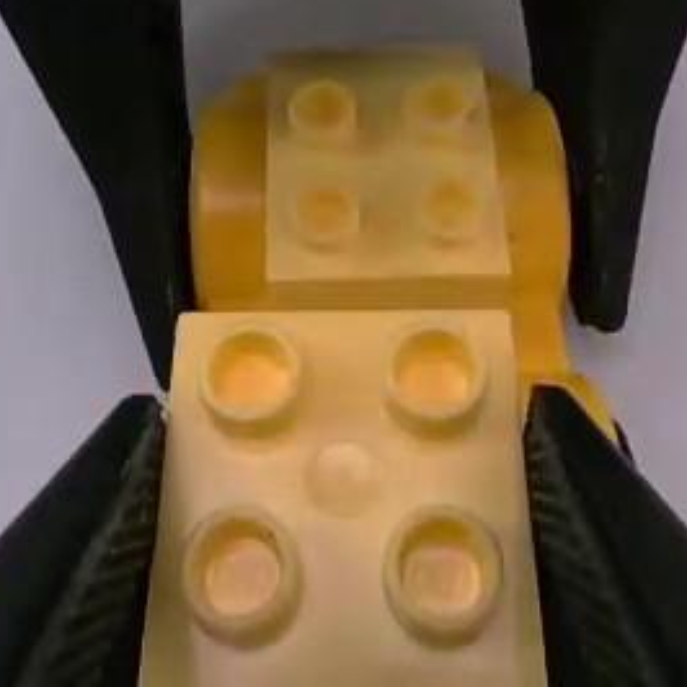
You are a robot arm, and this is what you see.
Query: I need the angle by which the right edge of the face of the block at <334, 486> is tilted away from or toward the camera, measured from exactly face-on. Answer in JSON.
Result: {"direction": "toward", "degrees": 2}
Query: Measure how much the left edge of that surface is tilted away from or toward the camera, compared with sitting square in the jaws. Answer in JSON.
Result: {"direction": "away", "degrees": 1}
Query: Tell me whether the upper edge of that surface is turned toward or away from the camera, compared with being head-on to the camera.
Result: Away
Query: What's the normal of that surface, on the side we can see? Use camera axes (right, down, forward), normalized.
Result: [-0.02, -0.32, -0.95]
